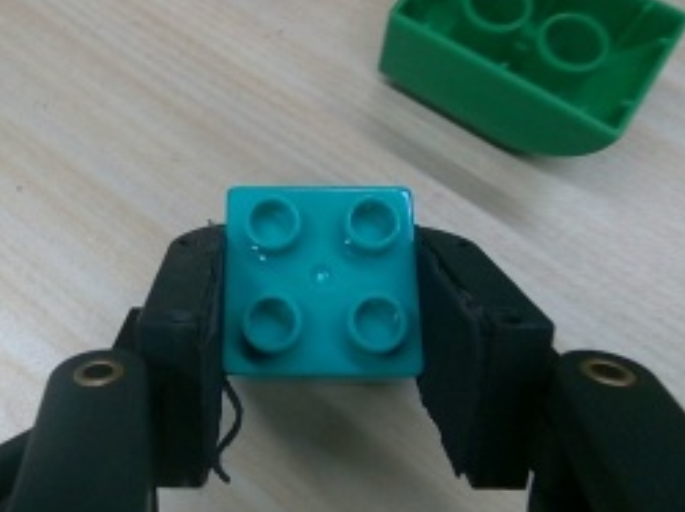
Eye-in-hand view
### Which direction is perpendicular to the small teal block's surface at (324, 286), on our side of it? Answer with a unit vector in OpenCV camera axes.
x=0.05, y=-0.31, z=-0.95

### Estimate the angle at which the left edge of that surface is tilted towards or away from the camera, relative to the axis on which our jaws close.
5 degrees away from the camera.

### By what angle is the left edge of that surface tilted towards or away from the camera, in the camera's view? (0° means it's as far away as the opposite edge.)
1 degree towards the camera.

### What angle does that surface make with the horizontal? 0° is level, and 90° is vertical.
2 degrees.

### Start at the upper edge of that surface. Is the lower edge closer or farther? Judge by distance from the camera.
Closer.

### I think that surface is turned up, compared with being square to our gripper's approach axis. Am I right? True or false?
True.

